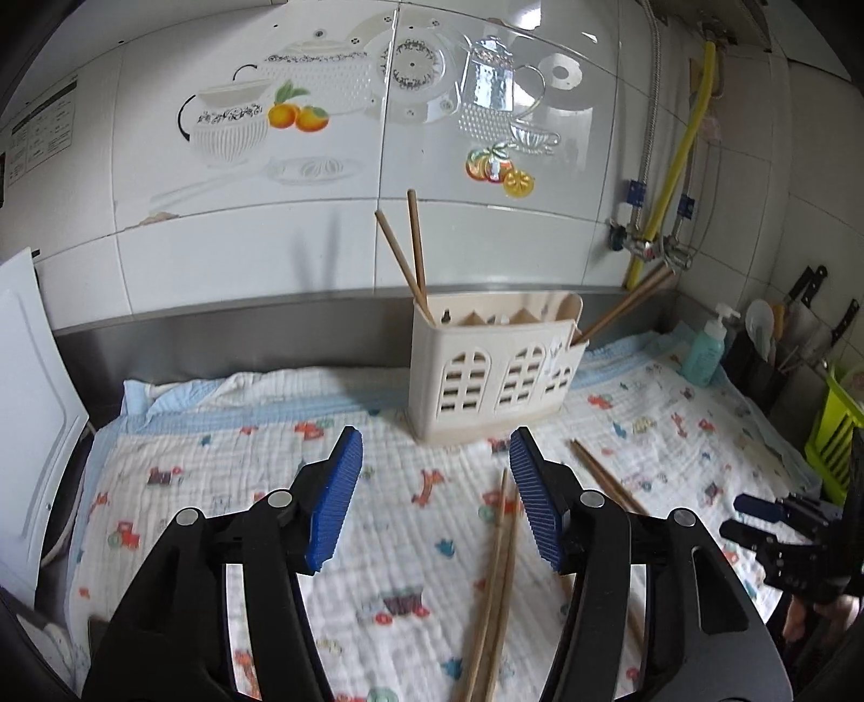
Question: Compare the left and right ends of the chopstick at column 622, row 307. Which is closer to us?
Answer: Right.

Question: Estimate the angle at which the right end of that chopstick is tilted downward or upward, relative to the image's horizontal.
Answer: Up by 39°.

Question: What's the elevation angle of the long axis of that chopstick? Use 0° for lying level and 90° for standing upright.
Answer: 58°.

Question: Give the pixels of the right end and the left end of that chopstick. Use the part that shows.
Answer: column 670, row 267 and column 572, row 346

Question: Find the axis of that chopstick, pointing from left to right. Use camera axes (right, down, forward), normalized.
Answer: (0.54, -0.54, -0.65)

